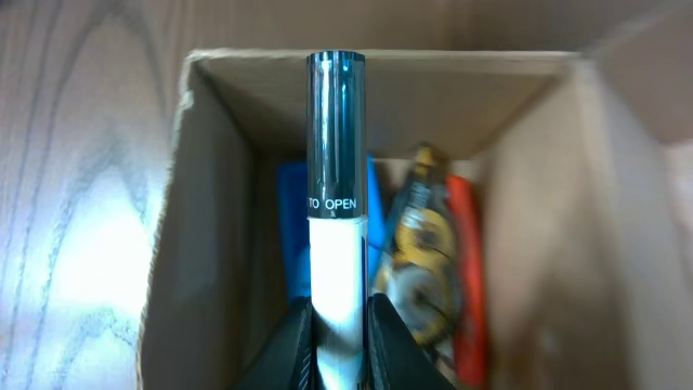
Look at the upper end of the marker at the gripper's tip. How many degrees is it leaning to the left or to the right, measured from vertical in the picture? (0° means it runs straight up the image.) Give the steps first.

Ends: upper (339, 51); lower (337, 389)
Result: 0 deg

